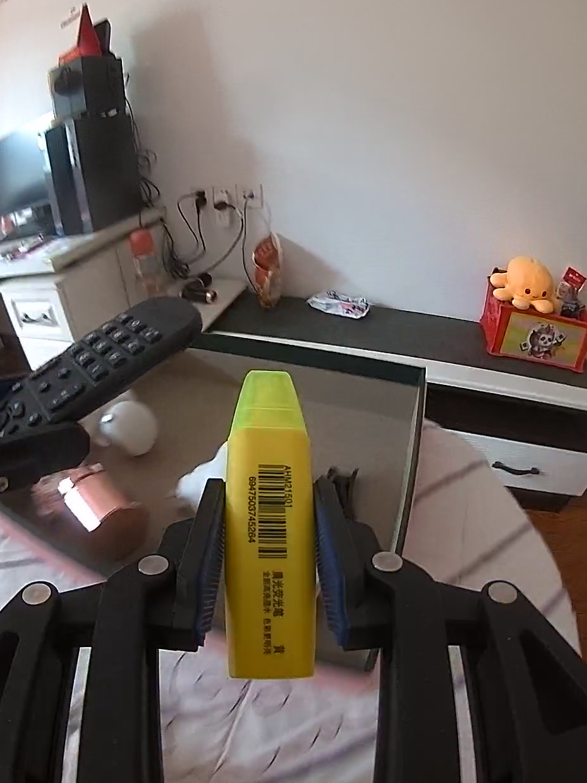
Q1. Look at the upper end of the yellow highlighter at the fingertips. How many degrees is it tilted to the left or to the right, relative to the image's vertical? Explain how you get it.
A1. Ends: upper [270, 371]; lower [268, 679]
Result: 0 degrees.

